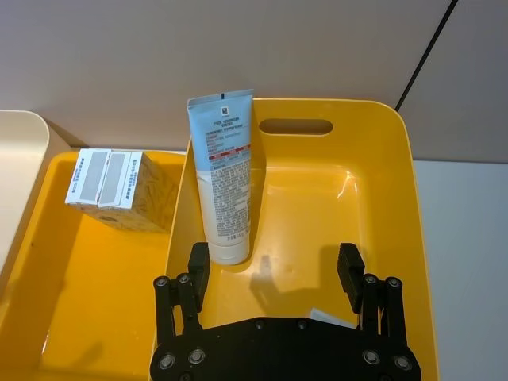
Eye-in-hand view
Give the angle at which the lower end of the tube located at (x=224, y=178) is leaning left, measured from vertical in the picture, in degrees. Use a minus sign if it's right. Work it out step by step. Ends: lower (x=228, y=264); upper (x=220, y=90)
Result: -3
